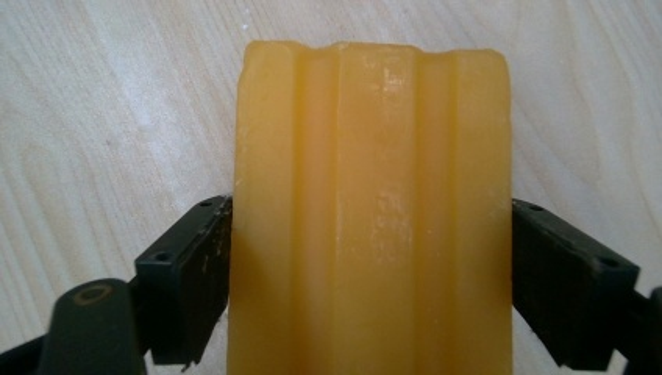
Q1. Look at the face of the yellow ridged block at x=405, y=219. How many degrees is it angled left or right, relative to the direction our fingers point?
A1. 4 deg right

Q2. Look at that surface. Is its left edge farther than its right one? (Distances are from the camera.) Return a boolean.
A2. false

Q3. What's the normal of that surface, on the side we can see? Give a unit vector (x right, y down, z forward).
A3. (0.08, -0.05, -1.00)

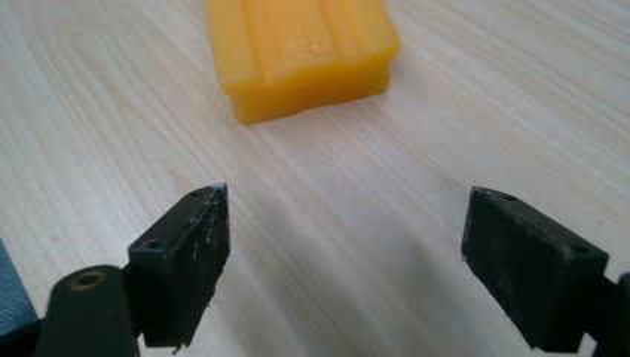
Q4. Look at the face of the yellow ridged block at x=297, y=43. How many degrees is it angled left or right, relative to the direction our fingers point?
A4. 1 deg left

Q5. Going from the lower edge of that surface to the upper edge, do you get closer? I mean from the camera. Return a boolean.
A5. false

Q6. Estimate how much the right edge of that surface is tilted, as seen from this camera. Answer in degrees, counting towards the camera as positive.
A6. 4

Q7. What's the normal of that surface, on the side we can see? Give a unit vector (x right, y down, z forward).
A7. (-0.01, -0.33, -0.94)

